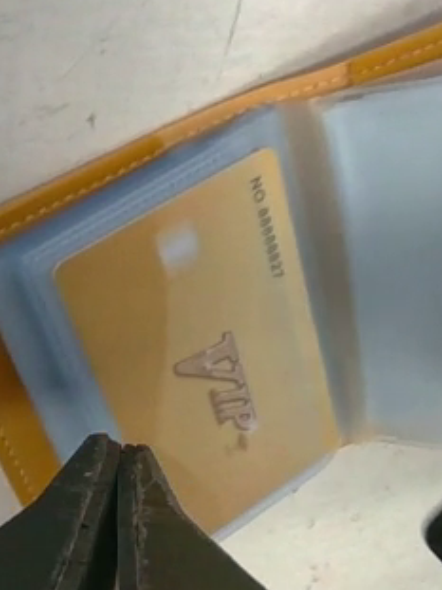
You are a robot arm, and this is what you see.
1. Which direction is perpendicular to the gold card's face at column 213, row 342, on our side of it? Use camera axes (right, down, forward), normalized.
x=0.53, y=0.31, z=-0.78
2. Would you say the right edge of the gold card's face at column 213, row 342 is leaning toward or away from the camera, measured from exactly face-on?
away from the camera
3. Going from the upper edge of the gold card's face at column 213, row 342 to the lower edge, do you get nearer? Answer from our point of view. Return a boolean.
false
